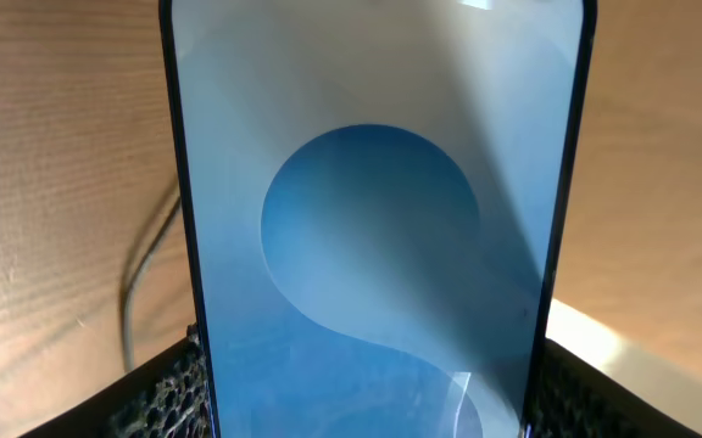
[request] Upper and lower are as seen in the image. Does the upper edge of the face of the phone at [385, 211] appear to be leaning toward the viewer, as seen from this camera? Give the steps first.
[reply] Normal (right, down, forward): (-0.05, 0.28, -0.96)
Result: Yes.
